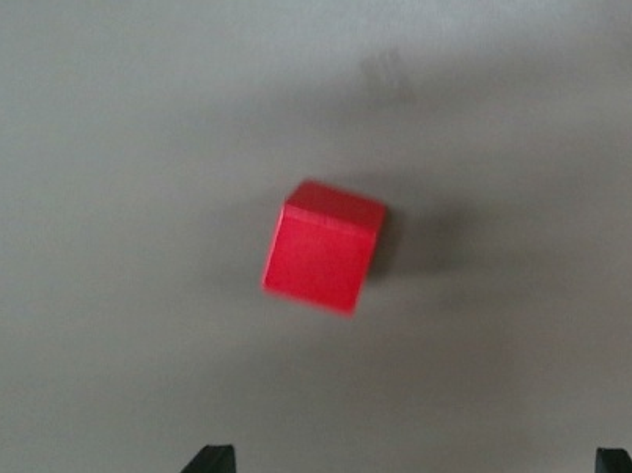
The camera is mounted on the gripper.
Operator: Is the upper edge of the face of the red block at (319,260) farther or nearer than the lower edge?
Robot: Nearer
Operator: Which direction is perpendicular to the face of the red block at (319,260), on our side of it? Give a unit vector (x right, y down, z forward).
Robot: x=-0.14, y=0.36, z=-0.92
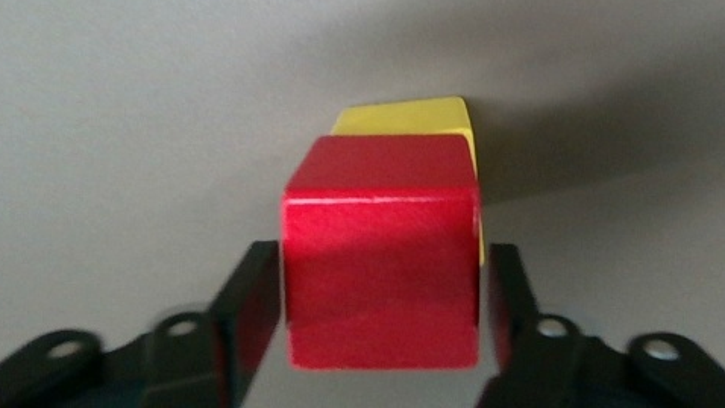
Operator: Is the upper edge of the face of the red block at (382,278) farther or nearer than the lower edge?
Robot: Nearer
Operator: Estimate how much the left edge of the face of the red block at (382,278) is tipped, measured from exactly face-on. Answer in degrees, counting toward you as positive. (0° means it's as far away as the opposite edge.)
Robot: -2
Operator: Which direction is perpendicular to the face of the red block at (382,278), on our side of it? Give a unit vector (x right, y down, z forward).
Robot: x=-0.07, y=0.34, z=-0.94
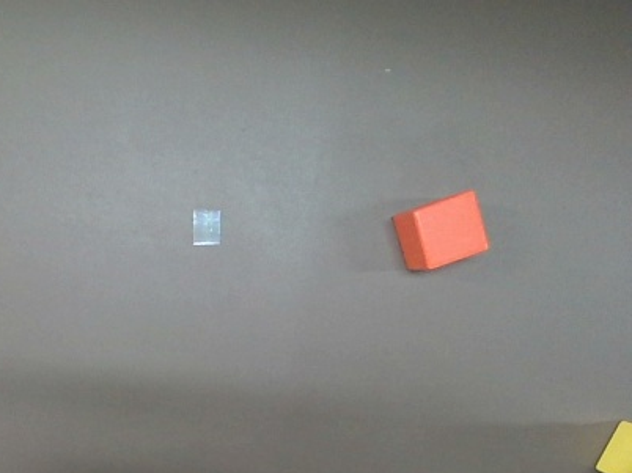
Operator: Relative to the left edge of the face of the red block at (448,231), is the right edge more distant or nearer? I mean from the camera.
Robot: More distant
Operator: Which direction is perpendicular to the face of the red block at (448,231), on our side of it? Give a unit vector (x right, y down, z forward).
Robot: x=0.21, y=-0.01, z=-0.98
